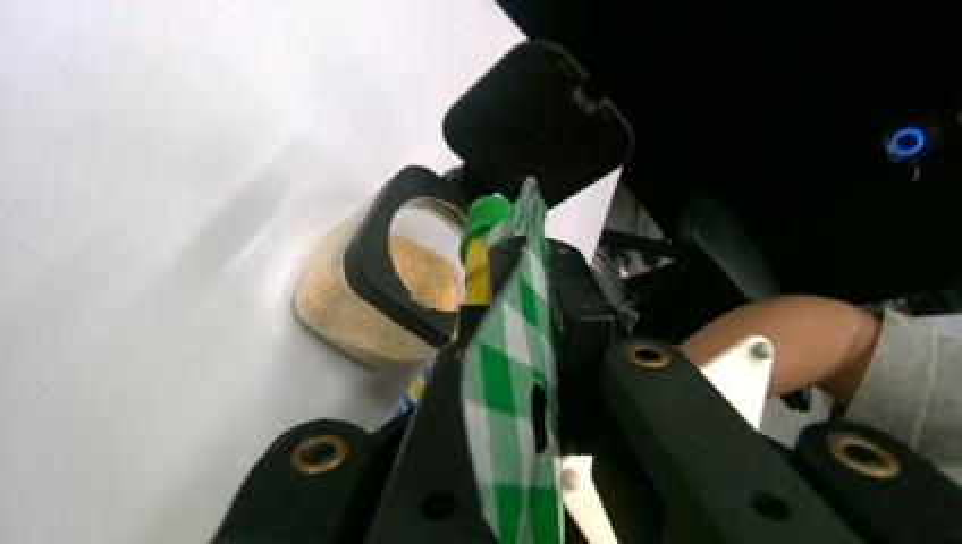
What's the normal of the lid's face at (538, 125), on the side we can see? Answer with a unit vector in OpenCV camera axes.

(-0.25, 0.69, -0.68)

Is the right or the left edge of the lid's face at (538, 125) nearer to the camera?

the right edge

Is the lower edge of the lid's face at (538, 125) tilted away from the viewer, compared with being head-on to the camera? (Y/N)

Y

